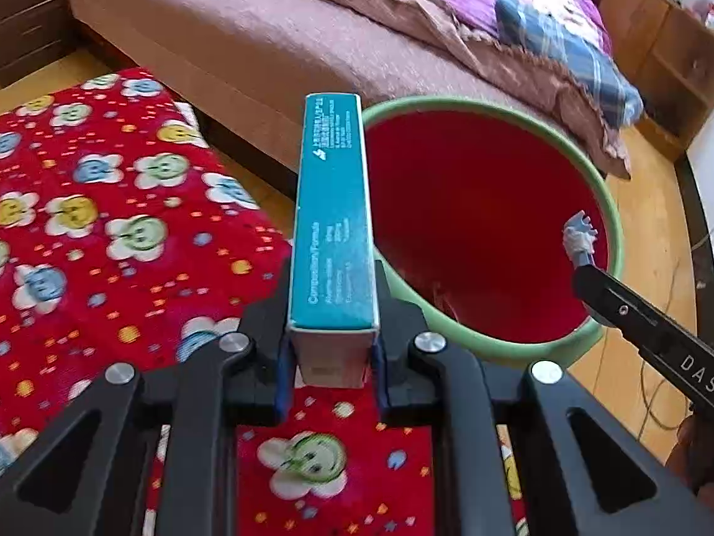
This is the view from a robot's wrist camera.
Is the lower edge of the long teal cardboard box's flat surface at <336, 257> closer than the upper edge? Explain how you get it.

Normal (right, down, forward): x=0.04, y=-0.46, z=-0.89
Result: yep

